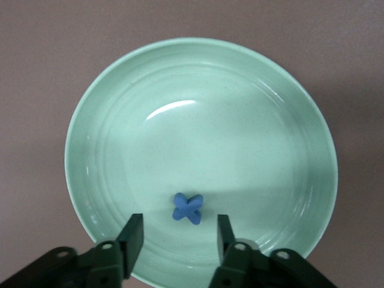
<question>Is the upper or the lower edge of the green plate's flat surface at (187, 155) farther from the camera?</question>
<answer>Lower.</answer>
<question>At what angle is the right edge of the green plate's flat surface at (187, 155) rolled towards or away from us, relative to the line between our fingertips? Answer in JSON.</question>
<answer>{"direction": "towards", "degrees": 10}</answer>
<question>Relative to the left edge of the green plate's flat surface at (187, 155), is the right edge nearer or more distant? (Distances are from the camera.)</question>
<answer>Nearer.</answer>
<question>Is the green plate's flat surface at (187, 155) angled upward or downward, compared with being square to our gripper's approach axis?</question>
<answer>Down.</answer>
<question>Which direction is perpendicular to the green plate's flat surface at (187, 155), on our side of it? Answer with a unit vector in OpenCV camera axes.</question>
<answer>(-0.18, 0.23, -0.96)</answer>
